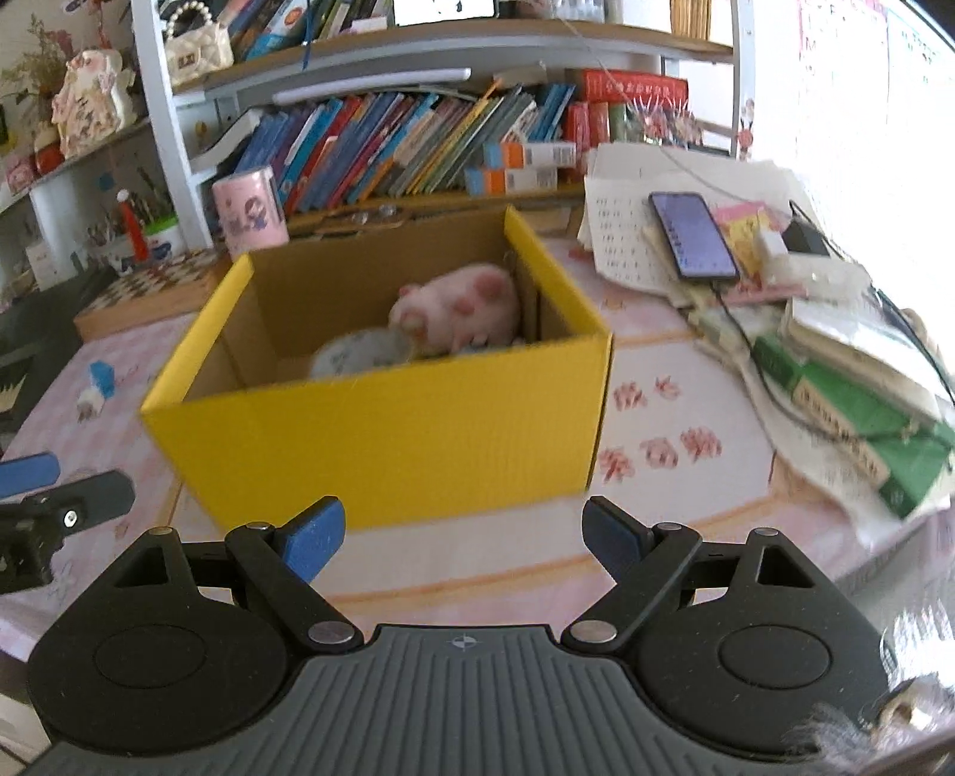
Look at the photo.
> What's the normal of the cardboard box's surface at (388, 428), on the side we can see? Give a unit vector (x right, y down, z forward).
x=0.17, y=0.63, z=-0.76
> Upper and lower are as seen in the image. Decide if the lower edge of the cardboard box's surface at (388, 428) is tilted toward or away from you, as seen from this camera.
Away from me
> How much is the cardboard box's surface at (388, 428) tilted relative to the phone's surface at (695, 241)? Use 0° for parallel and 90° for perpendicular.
73°
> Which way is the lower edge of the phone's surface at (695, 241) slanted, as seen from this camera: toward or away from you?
Toward me
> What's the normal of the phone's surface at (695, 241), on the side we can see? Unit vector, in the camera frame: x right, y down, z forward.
x=-0.18, y=-0.51, z=-0.84
